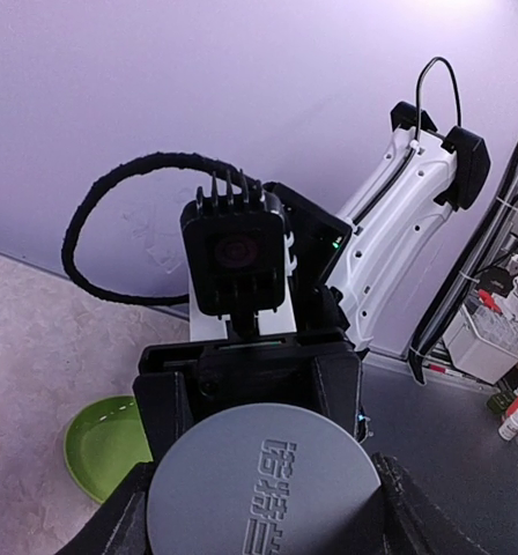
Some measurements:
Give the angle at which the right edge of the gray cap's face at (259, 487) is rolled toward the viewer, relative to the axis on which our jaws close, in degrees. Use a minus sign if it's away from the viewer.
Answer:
-3
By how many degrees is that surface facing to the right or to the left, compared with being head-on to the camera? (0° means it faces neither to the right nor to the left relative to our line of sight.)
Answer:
to the right by 2°
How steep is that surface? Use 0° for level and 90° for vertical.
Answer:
40°
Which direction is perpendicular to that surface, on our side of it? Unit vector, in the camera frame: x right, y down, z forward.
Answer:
x=0.04, y=-0.41, z=-0.91
